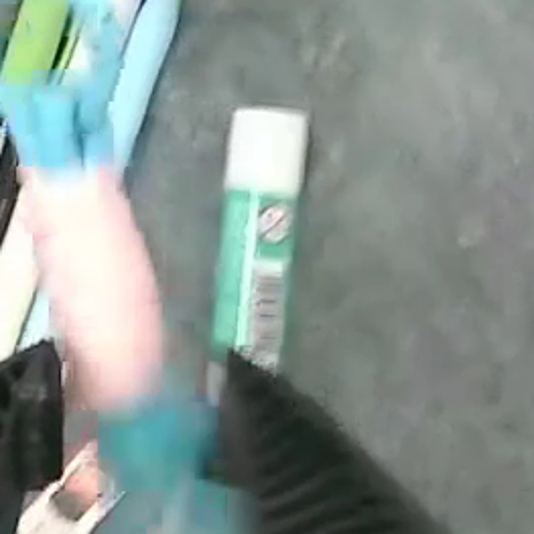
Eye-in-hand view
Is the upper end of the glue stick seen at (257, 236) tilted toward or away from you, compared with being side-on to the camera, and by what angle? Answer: away from me by 2°
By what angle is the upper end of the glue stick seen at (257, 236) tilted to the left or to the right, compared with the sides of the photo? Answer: to the right by 5°
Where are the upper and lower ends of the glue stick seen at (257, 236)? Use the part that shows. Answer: (269, 107) and (245, 365)
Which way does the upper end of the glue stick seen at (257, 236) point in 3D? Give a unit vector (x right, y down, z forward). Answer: (0.09, -1.00, 0.01)
